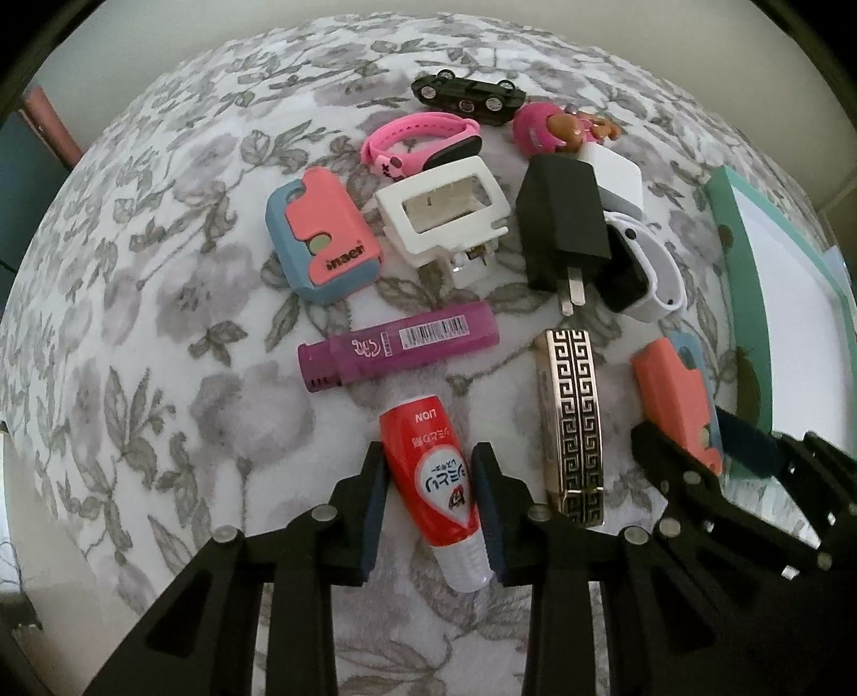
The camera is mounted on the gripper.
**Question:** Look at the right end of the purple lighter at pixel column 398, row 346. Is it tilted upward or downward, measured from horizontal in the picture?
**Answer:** Up.

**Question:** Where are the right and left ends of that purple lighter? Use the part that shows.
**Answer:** column 495, row 320 and column 301, row 374

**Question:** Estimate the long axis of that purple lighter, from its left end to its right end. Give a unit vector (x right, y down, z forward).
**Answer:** [0.96, -0.27, 0.08]

